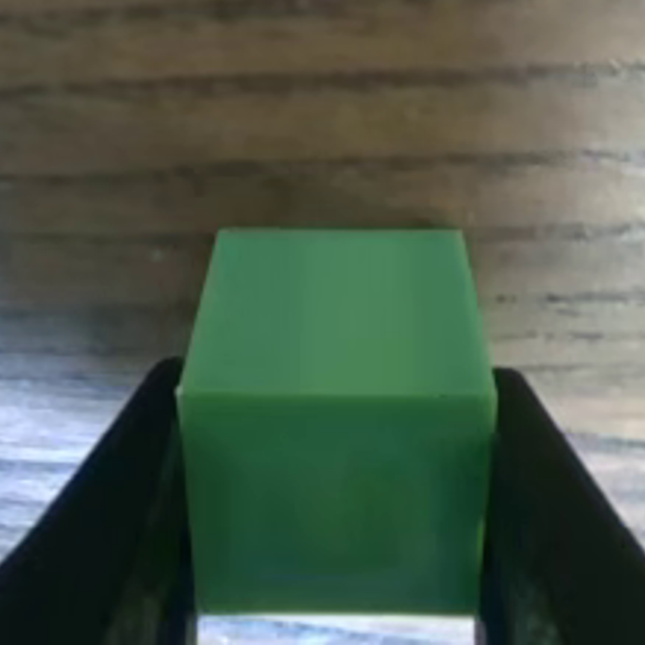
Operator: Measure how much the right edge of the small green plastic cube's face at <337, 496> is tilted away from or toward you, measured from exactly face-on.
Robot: toward by 1°
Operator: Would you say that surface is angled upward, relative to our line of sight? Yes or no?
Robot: no
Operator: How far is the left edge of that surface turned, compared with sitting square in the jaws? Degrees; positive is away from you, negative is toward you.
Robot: 0
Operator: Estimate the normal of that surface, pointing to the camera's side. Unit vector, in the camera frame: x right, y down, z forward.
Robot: x=-0.03, y=0.48, z=-0.88
